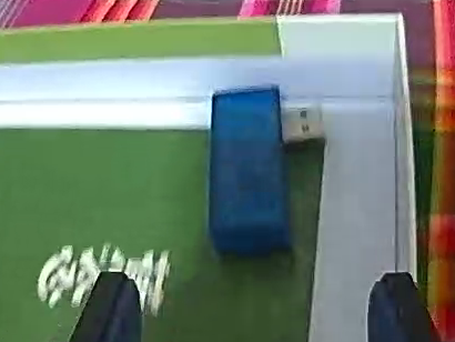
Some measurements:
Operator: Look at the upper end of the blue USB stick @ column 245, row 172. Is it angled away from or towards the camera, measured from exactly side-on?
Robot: Away.
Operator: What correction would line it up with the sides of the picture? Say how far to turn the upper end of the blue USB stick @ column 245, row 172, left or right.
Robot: Turn it 2° right.
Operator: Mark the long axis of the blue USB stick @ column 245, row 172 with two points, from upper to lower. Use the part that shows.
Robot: column 243, row 88 and column 248, row 255
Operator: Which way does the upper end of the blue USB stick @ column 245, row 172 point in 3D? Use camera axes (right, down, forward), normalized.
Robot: (-0.01, -0.82, 0.57)
